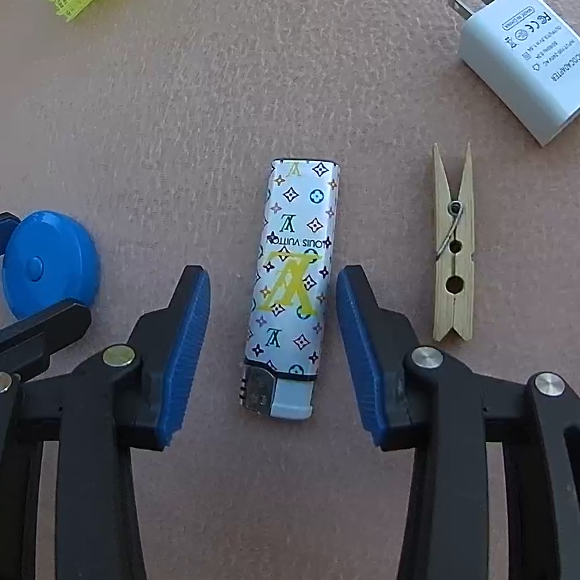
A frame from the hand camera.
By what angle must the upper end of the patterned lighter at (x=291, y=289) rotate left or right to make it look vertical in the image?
turn it 8° left
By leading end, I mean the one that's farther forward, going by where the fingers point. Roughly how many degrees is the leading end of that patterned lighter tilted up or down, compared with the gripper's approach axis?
58° up
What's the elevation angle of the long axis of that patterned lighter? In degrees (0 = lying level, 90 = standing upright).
0°
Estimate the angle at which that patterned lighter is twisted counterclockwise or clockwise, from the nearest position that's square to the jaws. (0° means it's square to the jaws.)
9° clockwise
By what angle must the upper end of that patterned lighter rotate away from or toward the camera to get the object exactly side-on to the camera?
turn it 1° toward the camera
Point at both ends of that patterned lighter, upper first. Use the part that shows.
(x=308, y=158) and (x=272, y=418)
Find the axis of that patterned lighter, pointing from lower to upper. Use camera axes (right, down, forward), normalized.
(0.13, -0.99, 0.02)
